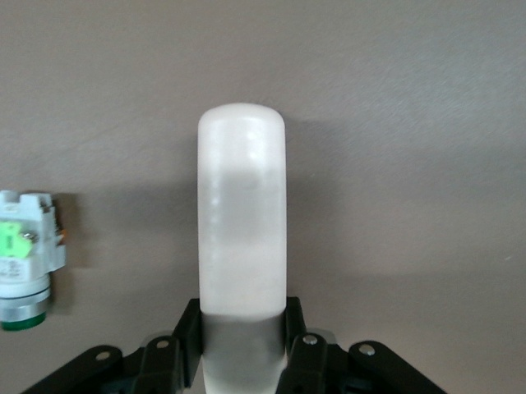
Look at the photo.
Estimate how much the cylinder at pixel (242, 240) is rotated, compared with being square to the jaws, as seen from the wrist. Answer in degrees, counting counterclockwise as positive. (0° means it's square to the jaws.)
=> -1
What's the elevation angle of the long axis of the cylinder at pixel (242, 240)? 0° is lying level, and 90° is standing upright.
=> 5 deg.
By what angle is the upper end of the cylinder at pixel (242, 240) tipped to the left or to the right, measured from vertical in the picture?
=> 0 deg.
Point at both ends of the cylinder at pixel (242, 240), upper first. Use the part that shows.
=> (241, 103) and (243, 393)
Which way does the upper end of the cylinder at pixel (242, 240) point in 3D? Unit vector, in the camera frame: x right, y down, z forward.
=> [0.00, -1.00, -0.05]
